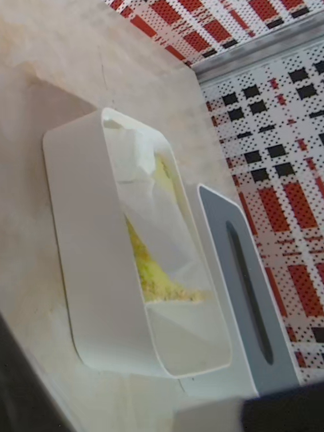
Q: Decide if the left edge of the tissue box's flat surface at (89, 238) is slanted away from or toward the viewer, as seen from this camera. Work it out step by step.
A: Normal (right, down, forward): [-0.40, -0.07, -0.91]
Result: Away
